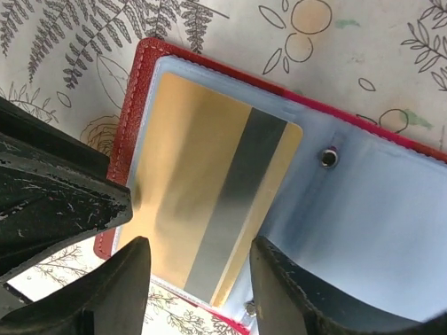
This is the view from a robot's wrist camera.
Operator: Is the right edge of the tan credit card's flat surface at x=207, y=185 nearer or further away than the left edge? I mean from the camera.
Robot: Nearer
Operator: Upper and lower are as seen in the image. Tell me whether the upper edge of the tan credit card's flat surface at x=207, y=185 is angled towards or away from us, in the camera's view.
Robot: Towards us
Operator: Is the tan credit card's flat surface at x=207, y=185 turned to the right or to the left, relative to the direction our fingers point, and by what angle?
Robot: To the left by 23 deg
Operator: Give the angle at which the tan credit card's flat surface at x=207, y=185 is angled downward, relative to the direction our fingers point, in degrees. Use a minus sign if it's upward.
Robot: -30
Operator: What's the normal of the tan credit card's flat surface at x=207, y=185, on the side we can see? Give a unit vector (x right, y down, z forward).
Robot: (-0.30, 0.25, -0.92)
